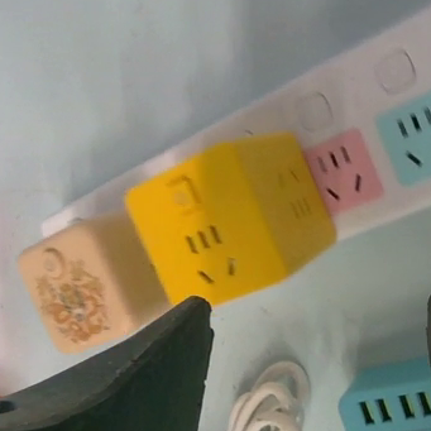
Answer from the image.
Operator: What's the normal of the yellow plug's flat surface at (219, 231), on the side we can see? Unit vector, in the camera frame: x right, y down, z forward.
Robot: (-0.52, 0.19, -0.83)
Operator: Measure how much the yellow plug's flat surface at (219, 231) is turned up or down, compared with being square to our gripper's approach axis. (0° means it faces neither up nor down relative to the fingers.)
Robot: up by 36 deg
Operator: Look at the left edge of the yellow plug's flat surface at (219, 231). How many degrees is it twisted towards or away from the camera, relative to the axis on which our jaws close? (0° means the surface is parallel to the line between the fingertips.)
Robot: away from the camera by 21 deg
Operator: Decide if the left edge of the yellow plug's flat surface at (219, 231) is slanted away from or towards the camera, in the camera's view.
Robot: away from the camera
